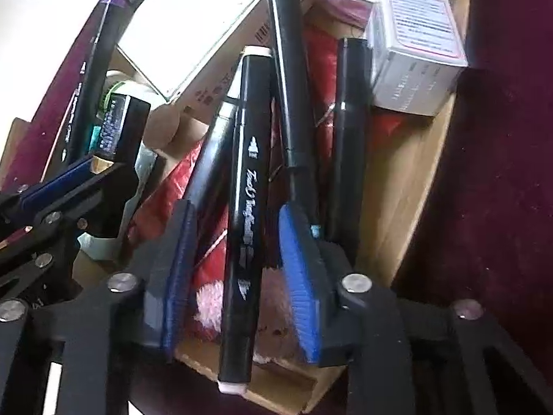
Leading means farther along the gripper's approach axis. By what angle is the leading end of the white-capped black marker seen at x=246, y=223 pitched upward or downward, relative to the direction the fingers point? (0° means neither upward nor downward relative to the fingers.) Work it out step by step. Ends: upper x=259, y=49; lower x=231, y=394
Axis, lower to upper (right, down, forward): [0.06, -1.00, 0.06]
Fingers: [-0.10, -0.49, 0.87]
Result: upward by 58°
